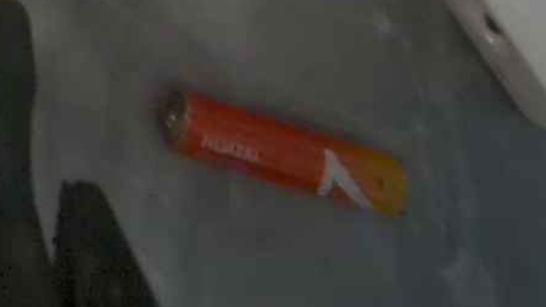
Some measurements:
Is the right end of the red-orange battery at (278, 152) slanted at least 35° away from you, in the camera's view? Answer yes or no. no
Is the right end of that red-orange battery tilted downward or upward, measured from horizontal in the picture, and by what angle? down by 16°
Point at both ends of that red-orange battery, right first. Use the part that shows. (406, 190) and (163, 118)
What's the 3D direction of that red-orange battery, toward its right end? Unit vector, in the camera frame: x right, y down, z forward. (0.88, 0.18, 0.43)
